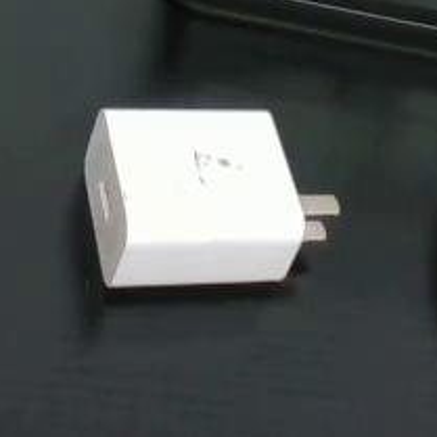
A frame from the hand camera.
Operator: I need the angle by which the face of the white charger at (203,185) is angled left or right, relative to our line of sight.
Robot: Right by 18°.
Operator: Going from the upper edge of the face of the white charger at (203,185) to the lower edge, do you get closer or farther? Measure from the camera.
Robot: Closer.
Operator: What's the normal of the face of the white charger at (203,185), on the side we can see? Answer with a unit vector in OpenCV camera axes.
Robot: (0.26, -0.56, -0.78)
